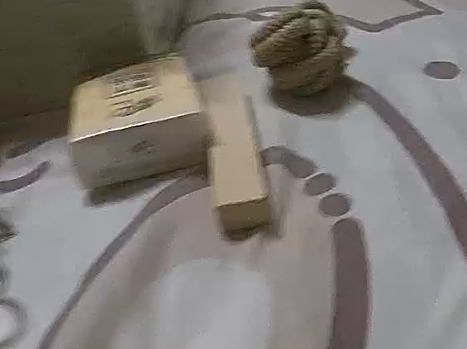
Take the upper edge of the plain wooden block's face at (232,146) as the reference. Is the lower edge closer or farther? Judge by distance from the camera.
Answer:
Closer
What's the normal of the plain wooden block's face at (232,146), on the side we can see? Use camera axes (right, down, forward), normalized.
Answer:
x=-0.16, y=-0.79, z=-0.59
